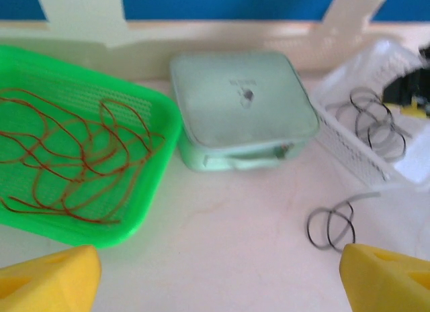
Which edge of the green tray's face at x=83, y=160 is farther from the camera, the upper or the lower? the upper edge
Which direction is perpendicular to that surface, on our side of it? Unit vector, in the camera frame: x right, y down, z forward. [0.17, -0.47, -0.87]
